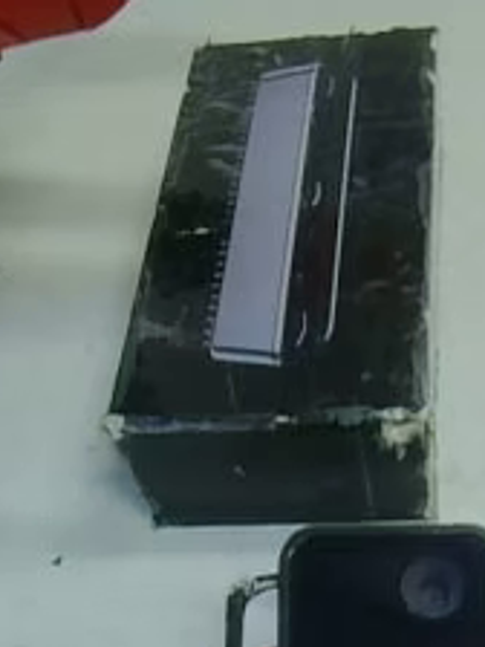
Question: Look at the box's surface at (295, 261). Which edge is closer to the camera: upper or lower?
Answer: Lower

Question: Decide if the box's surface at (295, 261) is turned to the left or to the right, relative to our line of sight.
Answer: Left

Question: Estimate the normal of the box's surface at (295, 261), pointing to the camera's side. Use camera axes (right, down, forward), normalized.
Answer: x=-0.21, y=-0.76, z=-0.62

